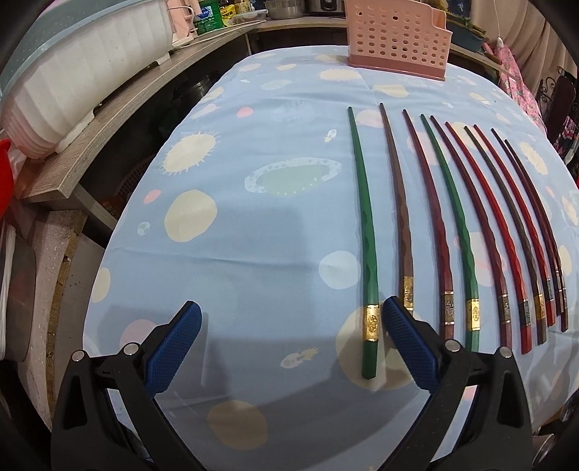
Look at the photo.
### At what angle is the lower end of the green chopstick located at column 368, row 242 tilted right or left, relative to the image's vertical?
4° right

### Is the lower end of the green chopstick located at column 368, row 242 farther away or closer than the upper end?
closer

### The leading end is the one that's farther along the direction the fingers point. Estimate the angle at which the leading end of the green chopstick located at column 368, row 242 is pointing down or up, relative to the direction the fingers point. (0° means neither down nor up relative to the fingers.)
46° up

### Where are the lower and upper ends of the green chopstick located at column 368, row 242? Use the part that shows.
column 367, row 379 and column 349, row 107

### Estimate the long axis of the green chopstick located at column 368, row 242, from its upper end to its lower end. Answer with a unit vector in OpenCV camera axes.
[-0.10, 0.87, -0.48]

